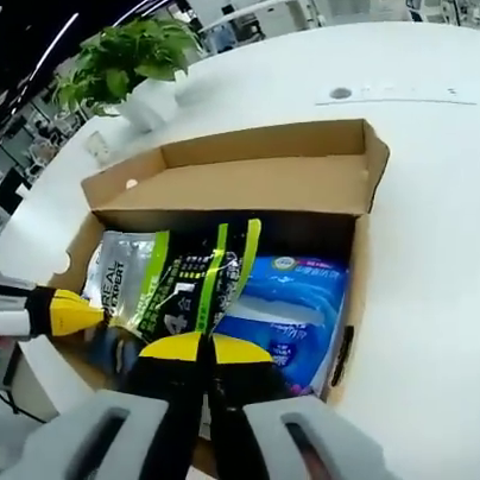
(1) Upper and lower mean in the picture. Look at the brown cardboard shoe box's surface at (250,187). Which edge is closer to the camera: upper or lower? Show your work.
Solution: Normal (right, down, forward): x=-0.20, y=-0.84, z=-0.50
Result: the lower edge
